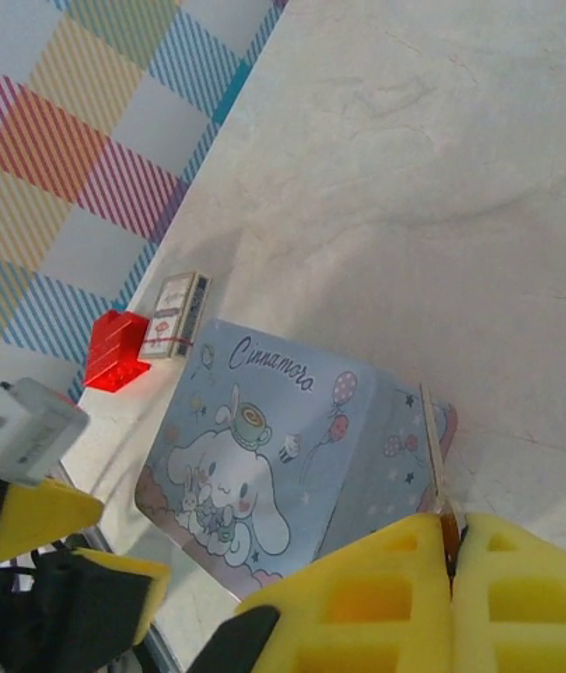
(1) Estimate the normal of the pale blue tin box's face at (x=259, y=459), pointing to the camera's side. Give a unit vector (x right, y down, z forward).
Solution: [-0.75, -0.32, -0.58]
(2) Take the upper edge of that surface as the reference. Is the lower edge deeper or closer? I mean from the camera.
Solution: Closer.
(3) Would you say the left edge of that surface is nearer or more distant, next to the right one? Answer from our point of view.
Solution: More distant.
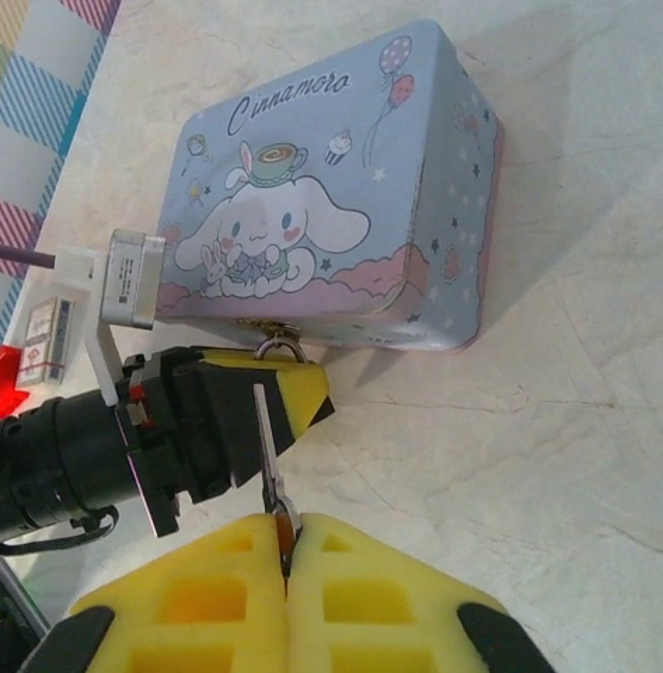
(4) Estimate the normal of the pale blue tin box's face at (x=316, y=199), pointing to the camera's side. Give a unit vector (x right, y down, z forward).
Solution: [-0.59, -0.23, -0.77]
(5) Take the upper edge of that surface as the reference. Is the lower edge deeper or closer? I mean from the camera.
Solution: Closer.
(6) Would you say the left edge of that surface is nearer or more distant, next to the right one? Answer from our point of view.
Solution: More distant.
